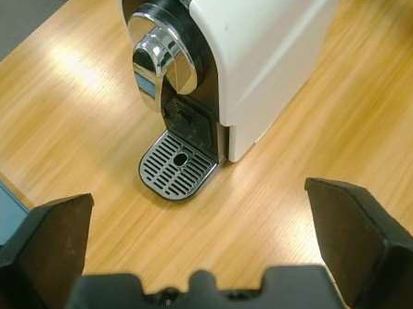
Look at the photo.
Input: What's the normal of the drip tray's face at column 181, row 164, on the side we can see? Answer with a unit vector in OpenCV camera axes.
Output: (-0.05, -0.47, -0.88)
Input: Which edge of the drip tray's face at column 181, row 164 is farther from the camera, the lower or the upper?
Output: the upper edge
